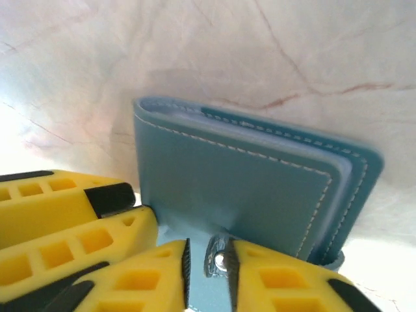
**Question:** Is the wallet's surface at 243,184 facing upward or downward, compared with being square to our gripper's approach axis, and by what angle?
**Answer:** 5° down

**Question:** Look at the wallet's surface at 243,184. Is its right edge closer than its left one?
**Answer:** Yes

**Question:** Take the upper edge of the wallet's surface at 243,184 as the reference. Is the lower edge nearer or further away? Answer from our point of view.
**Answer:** Further away

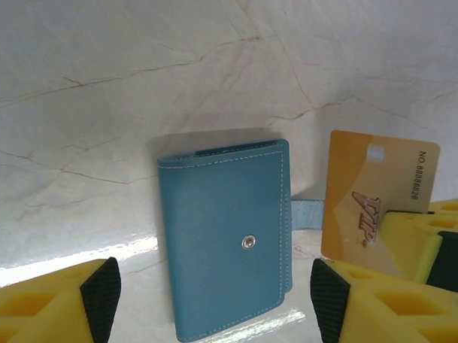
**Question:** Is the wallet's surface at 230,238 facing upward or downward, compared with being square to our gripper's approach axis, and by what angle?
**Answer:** 14° up

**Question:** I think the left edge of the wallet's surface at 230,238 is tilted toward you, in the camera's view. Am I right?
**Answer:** Yes

